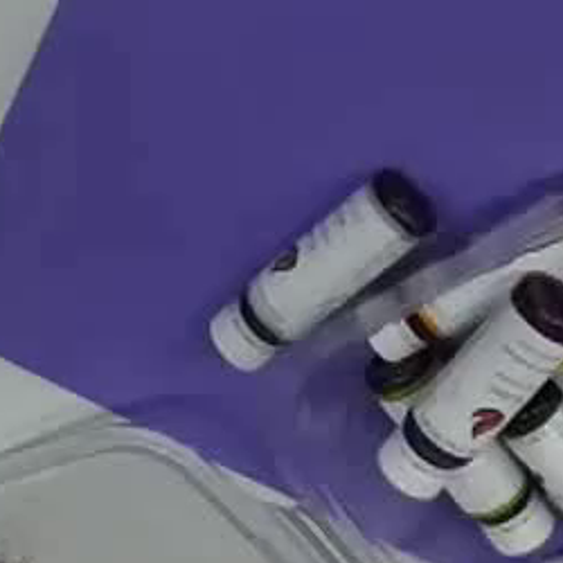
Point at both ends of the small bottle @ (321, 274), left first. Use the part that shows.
(222, 356) and (421, 190)
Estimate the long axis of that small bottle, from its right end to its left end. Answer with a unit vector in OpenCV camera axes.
x=-0.67, y=0.58, z=0.47
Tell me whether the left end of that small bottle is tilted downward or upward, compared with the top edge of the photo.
downward
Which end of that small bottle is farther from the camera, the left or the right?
the left end
